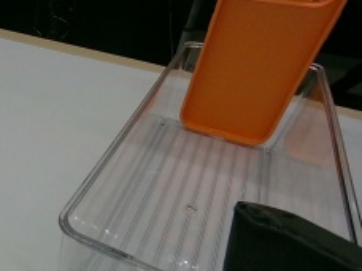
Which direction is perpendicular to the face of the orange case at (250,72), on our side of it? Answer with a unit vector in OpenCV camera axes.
[-0.14, 0.36, -0.92]
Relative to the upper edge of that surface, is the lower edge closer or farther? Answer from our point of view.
farther
